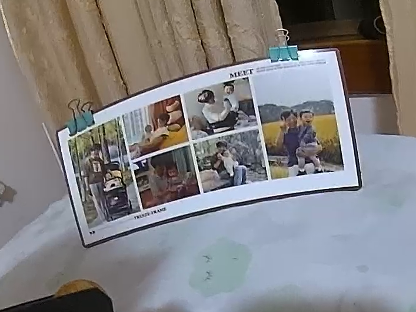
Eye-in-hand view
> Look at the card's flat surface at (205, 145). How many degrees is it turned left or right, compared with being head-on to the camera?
15° left.
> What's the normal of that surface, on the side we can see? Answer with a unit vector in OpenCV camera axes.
x=-0.26, y=-0.05, z=-0.96
